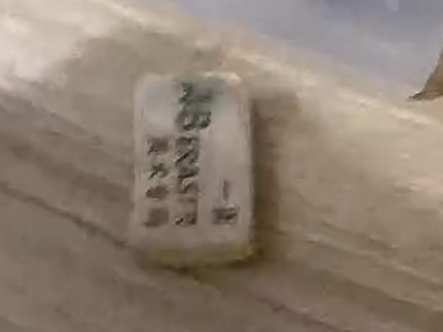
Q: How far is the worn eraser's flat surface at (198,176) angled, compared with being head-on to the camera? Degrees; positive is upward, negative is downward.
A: 23
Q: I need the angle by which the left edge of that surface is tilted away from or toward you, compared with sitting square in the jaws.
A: 4° away
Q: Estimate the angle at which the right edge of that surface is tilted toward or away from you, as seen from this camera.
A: 5° toward
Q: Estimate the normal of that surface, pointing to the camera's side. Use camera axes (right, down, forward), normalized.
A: x=-0.06, y=-0.41, z=-0.91
